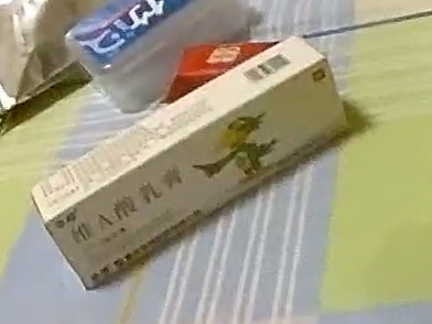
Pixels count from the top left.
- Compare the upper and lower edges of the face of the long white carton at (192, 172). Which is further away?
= Lower.
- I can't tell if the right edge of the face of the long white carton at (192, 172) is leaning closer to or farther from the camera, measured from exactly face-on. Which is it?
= Farther.
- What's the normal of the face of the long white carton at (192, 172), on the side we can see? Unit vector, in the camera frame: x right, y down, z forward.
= [0.39, 0.44, -0.81]
